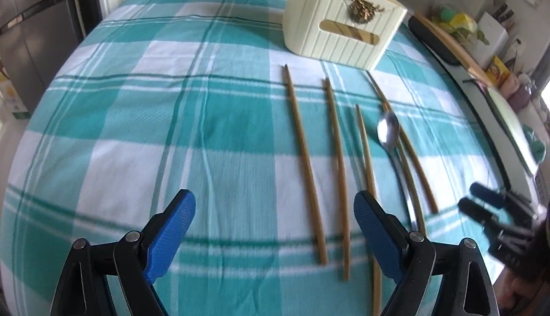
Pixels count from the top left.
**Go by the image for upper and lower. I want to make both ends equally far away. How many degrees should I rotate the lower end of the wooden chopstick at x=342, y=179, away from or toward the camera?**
Turn it 30 deg away from the camera.

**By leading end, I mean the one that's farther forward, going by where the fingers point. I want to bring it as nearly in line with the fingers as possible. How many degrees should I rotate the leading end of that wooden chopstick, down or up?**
Turn it 39 deg down.

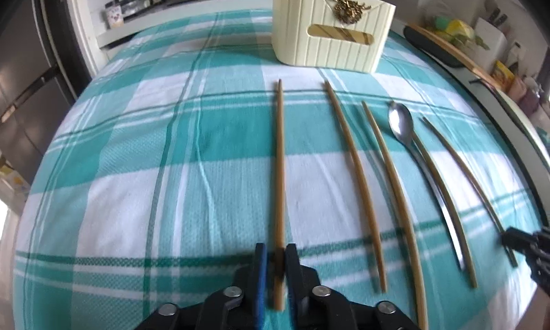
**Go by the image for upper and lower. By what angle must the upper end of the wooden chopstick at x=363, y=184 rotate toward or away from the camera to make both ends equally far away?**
Turn it 39 deg toward the camera.

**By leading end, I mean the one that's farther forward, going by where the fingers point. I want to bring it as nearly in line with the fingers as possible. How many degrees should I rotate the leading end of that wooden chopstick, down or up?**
Turn it 45 deg down.

